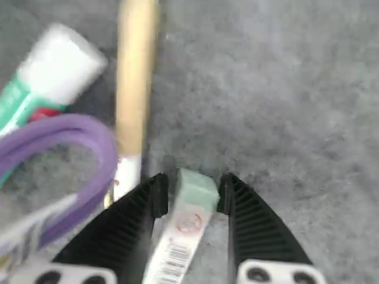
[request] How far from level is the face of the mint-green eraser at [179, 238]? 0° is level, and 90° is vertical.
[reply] 6 deg
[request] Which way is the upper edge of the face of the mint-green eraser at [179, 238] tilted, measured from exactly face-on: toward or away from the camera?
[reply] Toward
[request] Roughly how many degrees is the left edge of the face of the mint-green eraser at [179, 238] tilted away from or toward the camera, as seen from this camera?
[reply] 1 deg toward
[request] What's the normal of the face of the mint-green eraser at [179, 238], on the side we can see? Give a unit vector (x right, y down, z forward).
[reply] [0.04, 0.32, -0.95]
